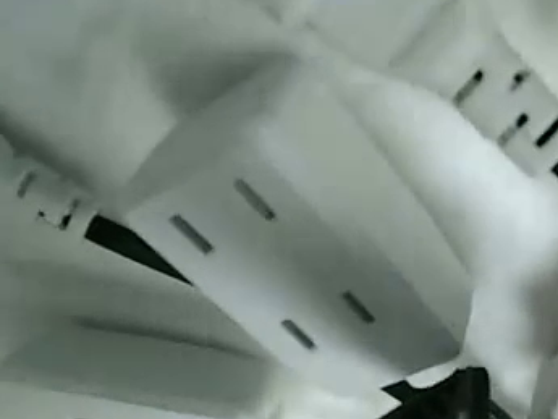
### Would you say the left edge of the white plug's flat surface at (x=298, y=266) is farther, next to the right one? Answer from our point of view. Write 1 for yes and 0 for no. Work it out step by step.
Normal (right, down, forward): x=-0.33, y=0.53, z=-0.78
Result: 1

